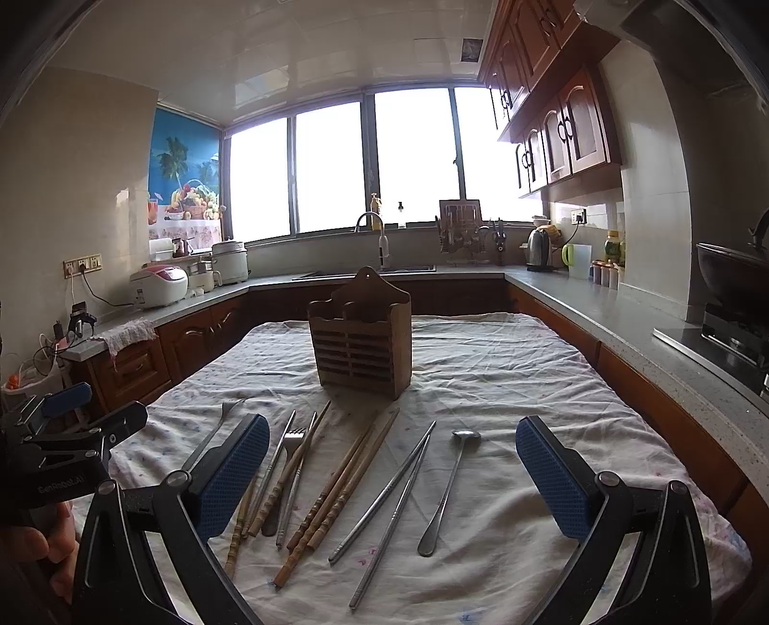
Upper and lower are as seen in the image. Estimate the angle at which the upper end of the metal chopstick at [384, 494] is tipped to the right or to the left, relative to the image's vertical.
Right by 37°
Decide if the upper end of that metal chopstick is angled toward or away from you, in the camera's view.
Away
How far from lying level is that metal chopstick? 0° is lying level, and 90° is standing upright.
1°
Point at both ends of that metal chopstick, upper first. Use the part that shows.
[435, 421] and [328, 563]
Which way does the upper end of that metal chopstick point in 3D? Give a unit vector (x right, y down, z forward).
(0.48, -0.23, 0.85)
